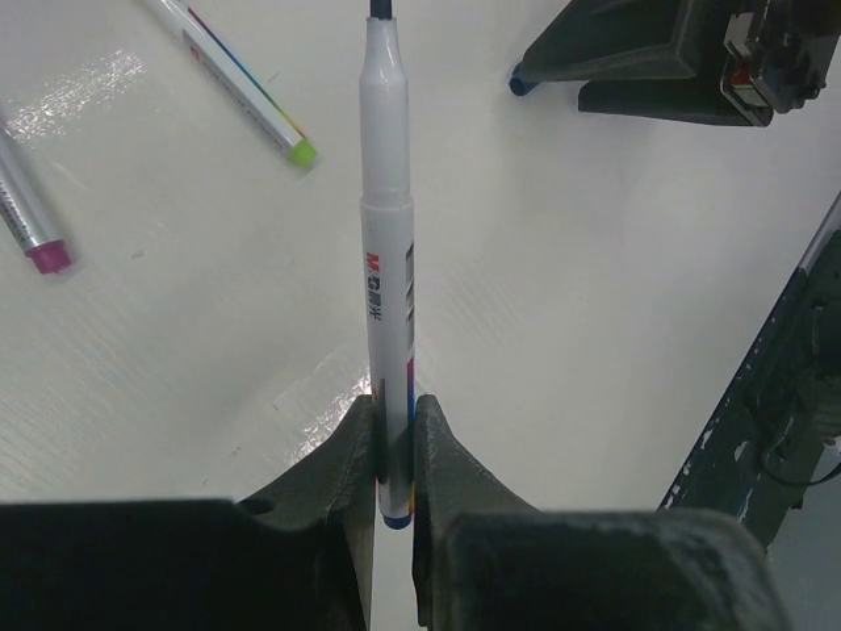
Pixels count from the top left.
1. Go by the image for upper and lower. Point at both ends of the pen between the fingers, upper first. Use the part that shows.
(x=383, y=0) and (x=395, y=528)
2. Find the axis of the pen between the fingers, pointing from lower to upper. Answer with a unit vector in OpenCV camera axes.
[0.01, -0.85, -0.52]
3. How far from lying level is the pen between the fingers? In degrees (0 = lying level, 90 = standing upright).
28°
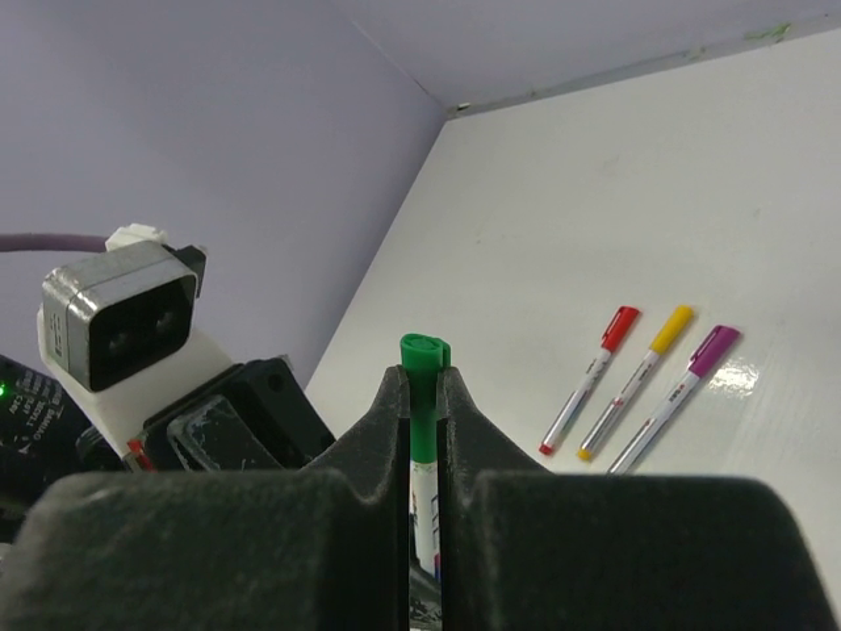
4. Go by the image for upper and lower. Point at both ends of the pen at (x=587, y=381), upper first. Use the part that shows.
(x=632, y=307) and (x=543, y=454)
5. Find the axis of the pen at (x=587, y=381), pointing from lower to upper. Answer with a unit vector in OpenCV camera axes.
[0.51, -0.86, 0.00]
